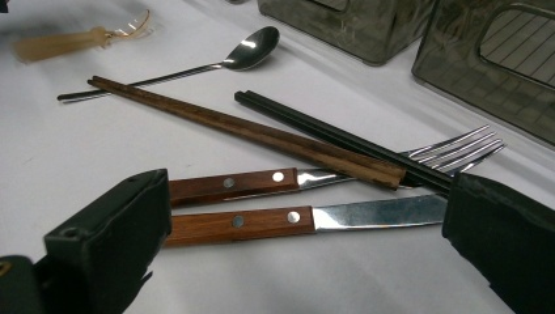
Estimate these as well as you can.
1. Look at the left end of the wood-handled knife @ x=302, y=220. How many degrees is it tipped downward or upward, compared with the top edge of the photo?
5 degrees down
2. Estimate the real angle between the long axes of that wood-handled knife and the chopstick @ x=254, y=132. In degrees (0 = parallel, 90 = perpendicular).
34 degrees
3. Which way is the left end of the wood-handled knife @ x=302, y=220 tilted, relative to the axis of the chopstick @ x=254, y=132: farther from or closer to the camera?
Closer
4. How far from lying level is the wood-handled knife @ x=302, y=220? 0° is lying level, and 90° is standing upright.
5 degrees
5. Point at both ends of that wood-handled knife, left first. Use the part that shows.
x=165, y=232 and x=447, y=208
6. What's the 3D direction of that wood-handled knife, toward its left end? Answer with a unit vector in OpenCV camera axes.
x=-1.00, y=0.07, z=-0.05
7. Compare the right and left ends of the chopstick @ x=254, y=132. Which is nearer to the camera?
Right
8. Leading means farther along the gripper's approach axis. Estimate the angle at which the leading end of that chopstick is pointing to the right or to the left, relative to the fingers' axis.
62 degrees left
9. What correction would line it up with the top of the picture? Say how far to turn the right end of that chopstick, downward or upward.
Turn it 18 degrees up
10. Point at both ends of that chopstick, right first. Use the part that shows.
x=402, y=179 and x=88, y=79
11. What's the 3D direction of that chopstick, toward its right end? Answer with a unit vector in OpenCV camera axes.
x=0.87, y=0.30, z=-0.38
